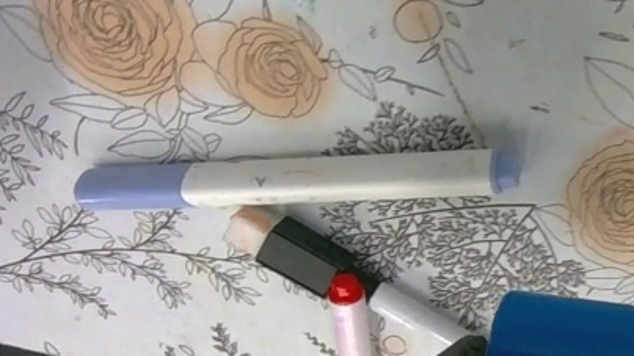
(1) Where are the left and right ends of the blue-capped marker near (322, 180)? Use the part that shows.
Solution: (74, 192) and (520, 170)
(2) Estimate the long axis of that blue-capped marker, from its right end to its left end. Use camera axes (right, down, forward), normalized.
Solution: x=-0.92, y=0.07, z=0.39
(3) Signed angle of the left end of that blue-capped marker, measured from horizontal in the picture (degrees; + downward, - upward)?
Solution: 3
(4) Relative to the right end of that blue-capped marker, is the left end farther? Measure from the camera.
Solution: Yes
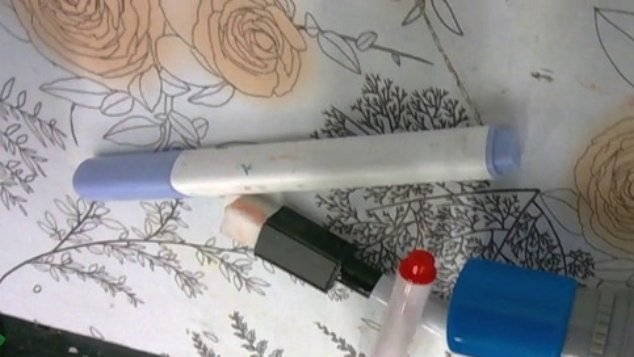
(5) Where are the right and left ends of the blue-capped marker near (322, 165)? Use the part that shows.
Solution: (519, 150) and (72, 183)
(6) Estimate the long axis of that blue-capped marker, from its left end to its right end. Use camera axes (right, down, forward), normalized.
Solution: x=0.87, y=-0.10, z=-0.48
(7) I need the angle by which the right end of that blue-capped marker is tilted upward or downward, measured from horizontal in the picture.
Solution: 4° up
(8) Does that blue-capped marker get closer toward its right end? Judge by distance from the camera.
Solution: Yes
